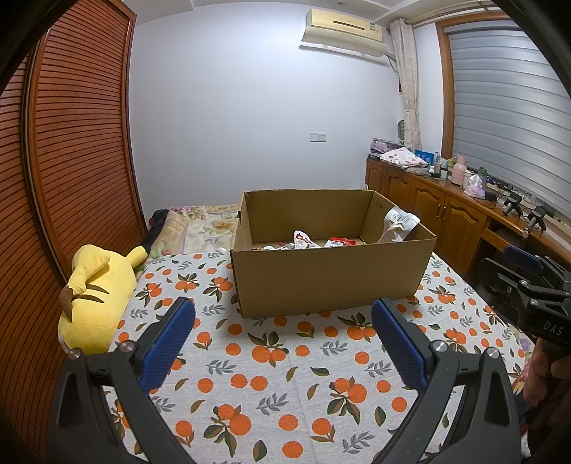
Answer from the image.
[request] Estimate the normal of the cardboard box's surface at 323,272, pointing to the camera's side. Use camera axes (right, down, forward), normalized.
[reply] (0.12, 0.50, -0.86)
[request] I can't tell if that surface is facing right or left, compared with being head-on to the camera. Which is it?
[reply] Right.
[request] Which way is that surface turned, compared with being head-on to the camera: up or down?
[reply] Down.
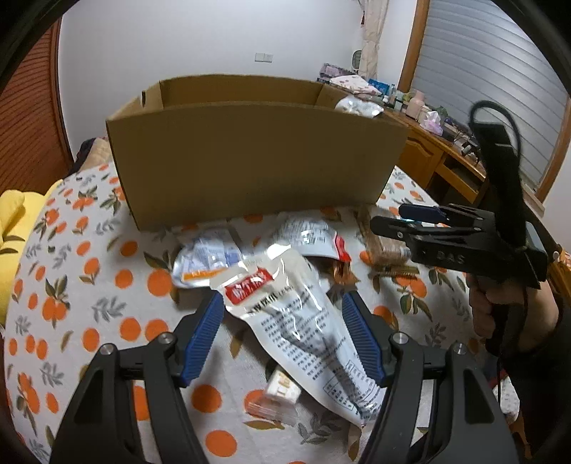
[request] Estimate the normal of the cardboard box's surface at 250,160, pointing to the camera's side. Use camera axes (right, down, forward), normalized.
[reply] (0.32, 0.74, -0.59)
